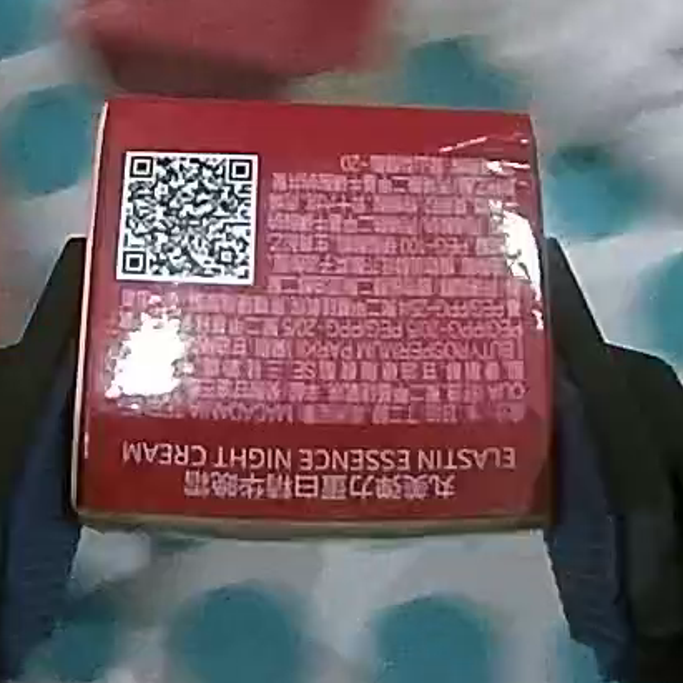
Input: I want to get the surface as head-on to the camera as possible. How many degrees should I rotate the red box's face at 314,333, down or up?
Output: turn it down by 11 deg
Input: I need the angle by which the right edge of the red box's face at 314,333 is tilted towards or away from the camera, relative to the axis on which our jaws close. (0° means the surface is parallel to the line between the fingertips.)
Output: away by 1 deg
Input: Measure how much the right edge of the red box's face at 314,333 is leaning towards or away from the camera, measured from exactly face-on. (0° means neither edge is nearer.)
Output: away by 2 deg
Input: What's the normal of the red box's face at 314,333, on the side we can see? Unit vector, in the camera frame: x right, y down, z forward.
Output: (0.05, -0.18, -0.98)
